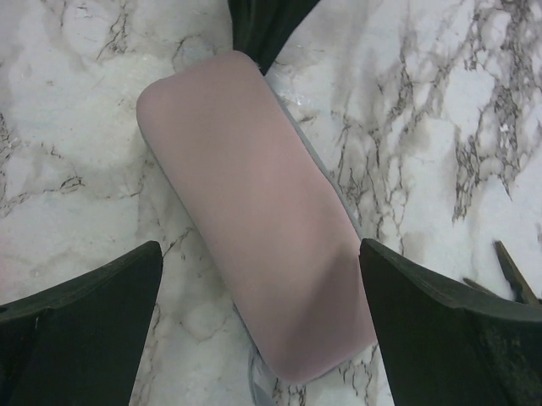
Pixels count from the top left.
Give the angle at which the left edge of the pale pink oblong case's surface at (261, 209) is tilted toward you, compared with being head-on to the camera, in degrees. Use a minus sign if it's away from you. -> 3
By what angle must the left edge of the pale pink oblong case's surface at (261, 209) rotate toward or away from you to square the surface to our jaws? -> turn it away from me by 5 degrees
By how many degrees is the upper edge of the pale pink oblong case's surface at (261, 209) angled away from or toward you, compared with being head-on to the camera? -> away from me by 6 degrees
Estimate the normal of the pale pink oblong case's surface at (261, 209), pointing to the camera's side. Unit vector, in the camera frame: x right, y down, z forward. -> x=0.08, y=-0.13, z=-0.99
